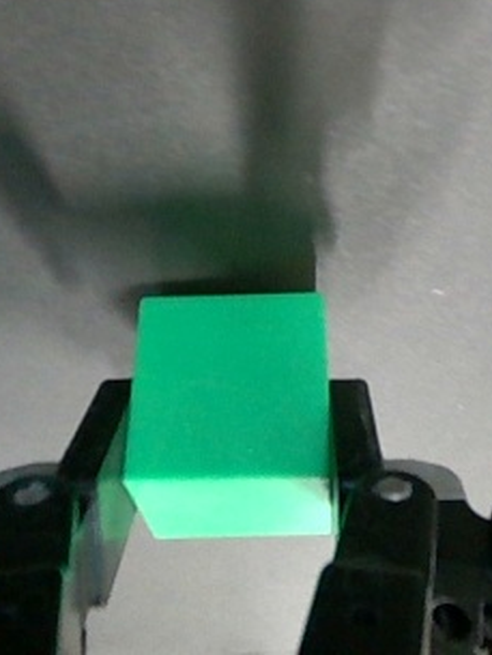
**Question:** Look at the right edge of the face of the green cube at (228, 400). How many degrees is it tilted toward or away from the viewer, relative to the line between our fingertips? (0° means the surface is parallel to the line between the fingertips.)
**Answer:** 0°

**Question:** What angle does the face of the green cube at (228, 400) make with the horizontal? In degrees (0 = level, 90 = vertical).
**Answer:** 88°

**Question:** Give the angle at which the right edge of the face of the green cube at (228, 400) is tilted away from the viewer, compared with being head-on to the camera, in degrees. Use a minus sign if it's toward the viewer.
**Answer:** -4

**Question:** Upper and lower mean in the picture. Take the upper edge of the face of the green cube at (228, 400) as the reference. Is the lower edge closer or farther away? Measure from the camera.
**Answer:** closer

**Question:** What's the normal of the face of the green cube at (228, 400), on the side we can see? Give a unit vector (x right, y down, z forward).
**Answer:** [-0.05, -0.50, -0.86]

